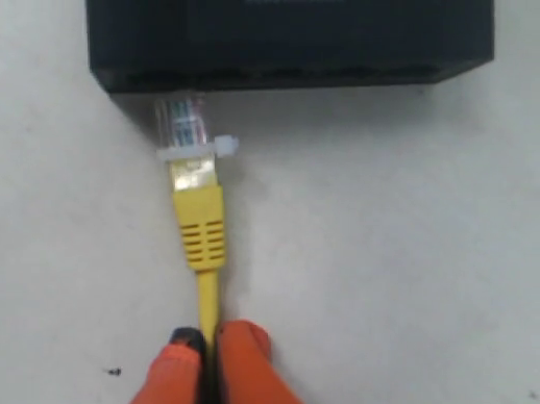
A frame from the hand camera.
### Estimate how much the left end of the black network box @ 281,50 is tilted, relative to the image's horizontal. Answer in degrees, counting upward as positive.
-1

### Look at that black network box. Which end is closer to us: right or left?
left

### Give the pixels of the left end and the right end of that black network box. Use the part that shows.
90,54 and 494,44

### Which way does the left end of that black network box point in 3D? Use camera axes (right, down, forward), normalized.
(-0.98, 0.03, -0.17)

